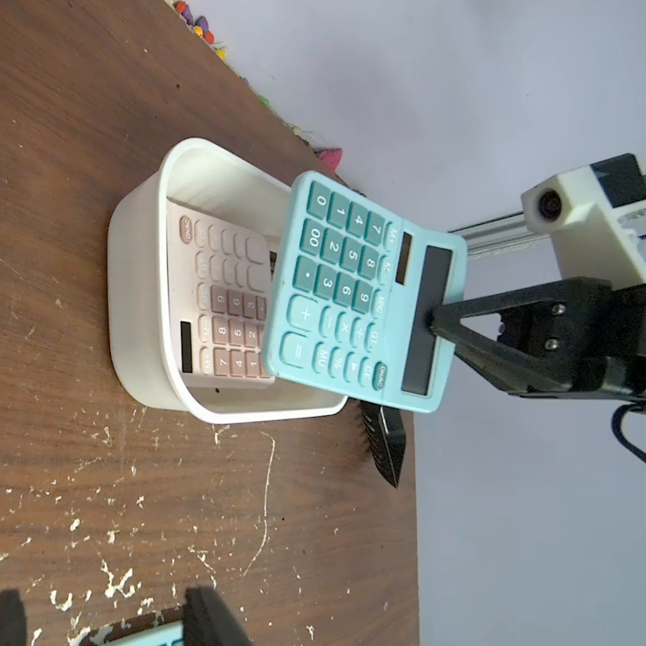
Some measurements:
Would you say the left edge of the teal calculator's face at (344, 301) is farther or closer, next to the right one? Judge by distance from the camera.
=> closer
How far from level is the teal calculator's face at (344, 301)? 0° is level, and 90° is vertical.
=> 22 deg
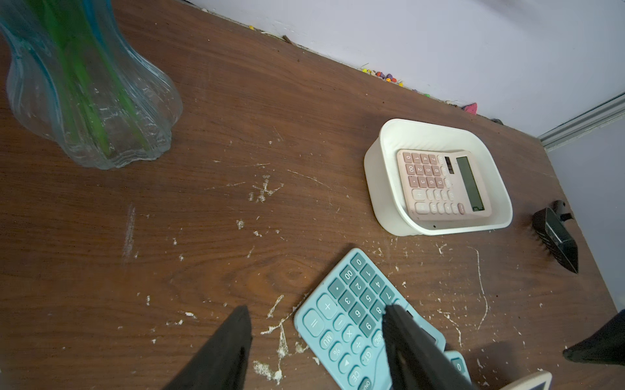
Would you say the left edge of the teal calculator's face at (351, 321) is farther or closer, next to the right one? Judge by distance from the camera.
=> closer
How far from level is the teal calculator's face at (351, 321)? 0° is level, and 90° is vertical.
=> 8 deg
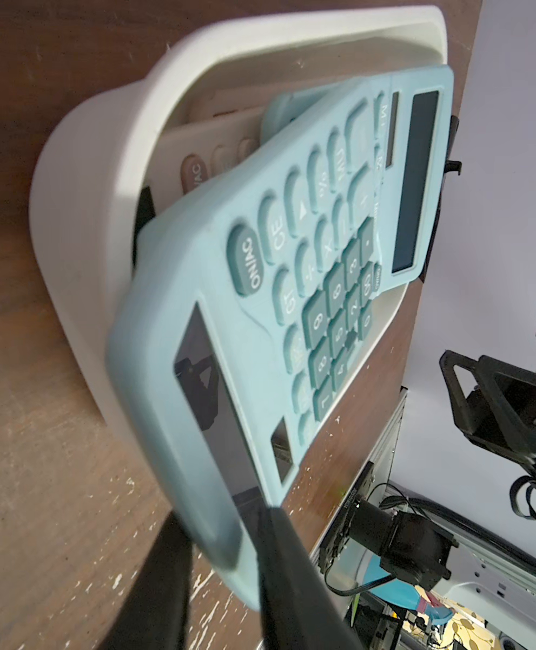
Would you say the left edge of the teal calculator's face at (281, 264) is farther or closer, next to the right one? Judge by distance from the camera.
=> closer
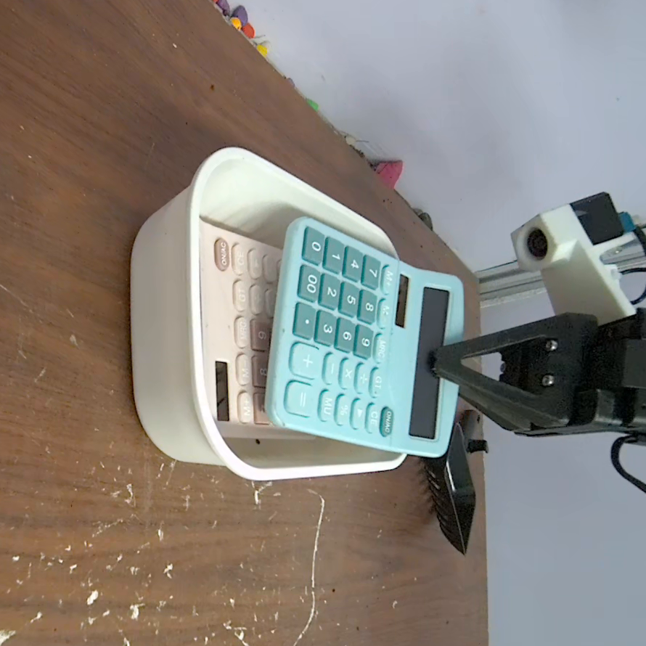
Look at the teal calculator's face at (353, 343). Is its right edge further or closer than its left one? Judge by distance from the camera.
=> further
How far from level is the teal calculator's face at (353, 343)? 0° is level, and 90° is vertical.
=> 16 deg
